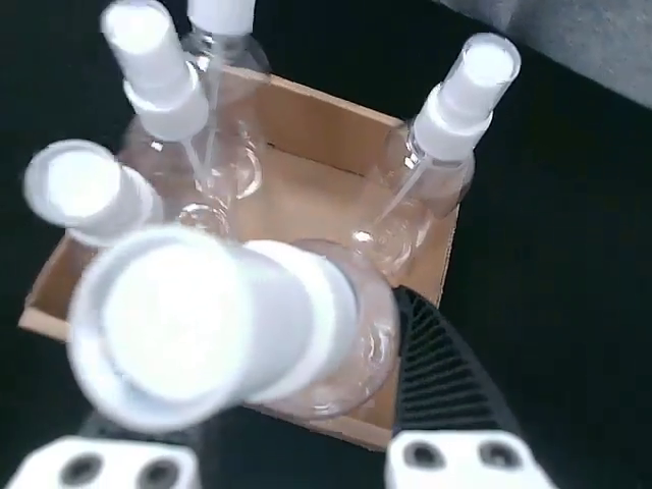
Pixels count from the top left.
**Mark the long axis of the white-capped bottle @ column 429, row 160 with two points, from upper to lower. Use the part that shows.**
column 504, row 38 and column 365, row 266

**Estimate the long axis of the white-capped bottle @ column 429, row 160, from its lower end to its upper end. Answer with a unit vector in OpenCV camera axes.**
(0.14, -0.41, -0.90)

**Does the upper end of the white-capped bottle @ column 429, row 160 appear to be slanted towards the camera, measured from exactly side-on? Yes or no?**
yes

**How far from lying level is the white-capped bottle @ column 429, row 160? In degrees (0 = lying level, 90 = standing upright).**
88°

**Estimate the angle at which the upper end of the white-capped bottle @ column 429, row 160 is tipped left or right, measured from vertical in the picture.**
right by 31°

